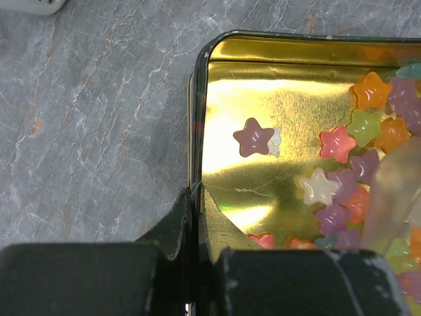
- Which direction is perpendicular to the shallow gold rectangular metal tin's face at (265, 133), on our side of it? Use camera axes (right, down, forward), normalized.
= [0.04, 0.06, -1.00]
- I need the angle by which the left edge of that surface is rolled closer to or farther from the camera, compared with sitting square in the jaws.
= Closer to the camera by 1 degree.
